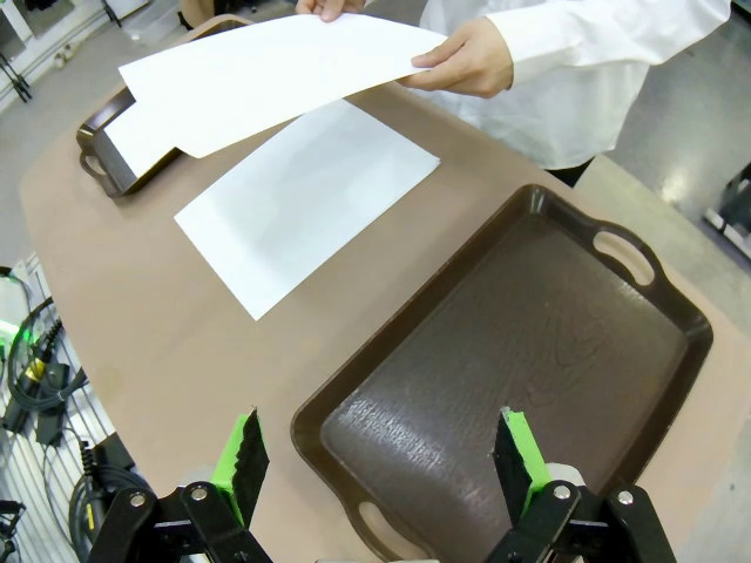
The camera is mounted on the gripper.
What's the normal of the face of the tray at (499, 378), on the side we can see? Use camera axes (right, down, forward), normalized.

(-0.10, -0.42, -0.90)

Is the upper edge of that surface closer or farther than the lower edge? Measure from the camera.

farther

